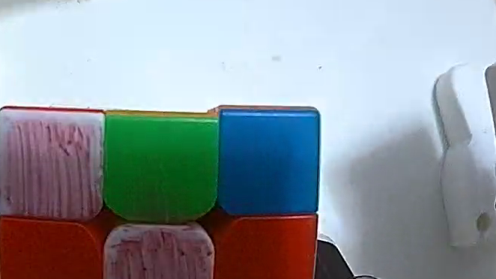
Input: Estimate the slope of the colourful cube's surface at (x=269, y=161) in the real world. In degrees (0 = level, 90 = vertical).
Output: 16°
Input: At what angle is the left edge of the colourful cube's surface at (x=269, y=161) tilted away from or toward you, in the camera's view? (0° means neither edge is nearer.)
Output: toward by 17°
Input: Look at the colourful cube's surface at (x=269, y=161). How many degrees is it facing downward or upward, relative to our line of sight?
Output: down by 8°
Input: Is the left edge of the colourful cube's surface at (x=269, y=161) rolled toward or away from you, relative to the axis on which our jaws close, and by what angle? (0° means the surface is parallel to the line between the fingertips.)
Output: toward by 1°
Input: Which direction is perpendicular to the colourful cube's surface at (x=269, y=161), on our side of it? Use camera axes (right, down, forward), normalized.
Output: [0.25, 0.08, -0.97]
